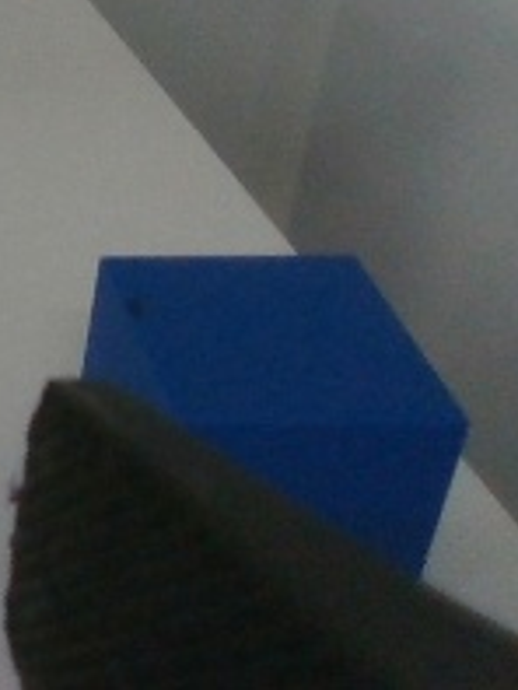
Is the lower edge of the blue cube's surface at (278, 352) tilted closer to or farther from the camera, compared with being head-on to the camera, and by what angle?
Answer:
55° closer
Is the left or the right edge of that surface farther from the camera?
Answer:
right
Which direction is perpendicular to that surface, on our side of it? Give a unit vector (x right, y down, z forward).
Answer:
x=0.22, y=-0.80, z=-0.56
